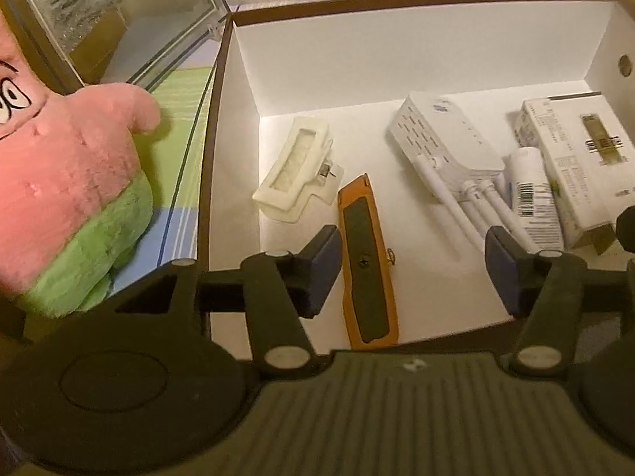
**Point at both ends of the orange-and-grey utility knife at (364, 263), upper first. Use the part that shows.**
(352, 176) and (378, 349)

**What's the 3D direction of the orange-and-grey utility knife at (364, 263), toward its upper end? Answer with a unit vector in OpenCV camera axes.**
[-0.06, -0.88, 0.47]

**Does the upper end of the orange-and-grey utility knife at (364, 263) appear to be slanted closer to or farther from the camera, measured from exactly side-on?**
farther from the camera

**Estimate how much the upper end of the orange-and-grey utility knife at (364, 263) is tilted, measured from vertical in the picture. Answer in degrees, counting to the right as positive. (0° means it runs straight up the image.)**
-9

